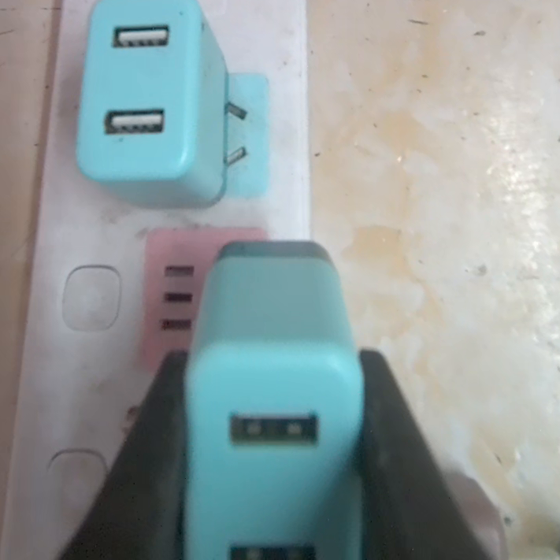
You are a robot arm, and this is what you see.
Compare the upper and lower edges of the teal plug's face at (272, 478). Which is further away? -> Lower
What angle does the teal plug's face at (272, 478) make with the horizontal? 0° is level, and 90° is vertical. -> 17°
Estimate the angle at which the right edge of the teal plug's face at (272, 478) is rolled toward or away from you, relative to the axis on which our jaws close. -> 1° toward
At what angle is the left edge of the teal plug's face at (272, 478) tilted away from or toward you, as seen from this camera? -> 0°
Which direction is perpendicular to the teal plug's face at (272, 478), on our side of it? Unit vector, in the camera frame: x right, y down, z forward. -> x=0.01, y=0.33, z=-0.94
